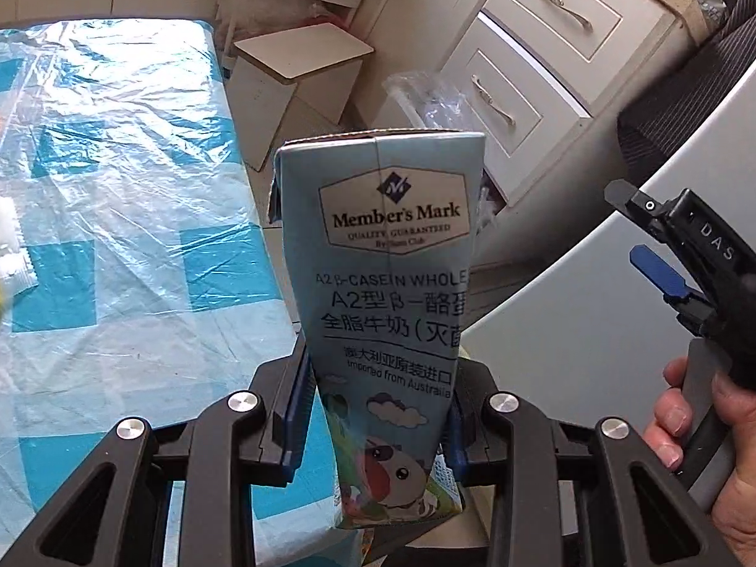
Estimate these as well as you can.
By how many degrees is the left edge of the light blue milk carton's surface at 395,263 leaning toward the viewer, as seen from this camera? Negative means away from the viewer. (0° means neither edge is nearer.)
-4
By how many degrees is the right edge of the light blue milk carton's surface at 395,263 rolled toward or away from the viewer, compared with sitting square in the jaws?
8 deg toward
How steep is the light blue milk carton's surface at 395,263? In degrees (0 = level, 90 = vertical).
63 deg
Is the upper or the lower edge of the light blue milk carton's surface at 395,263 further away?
lower
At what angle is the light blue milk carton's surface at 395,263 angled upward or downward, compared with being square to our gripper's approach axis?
2 deg down
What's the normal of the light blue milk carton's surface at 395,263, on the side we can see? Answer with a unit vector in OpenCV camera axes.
[-0.10, 0.41, -0.91]
